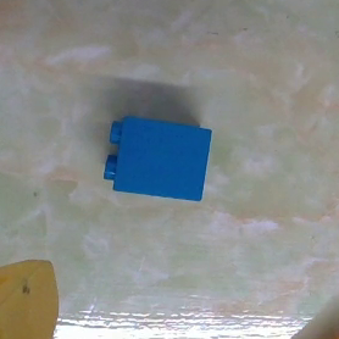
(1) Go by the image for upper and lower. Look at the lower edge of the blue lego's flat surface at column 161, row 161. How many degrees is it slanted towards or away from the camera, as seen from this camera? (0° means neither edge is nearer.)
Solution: 5° away from the camera
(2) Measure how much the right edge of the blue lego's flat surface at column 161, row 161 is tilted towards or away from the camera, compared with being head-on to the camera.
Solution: 5° away from the camera
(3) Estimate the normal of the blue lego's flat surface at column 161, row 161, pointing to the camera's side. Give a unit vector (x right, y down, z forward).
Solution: (0.10, 0.10, -0.99)
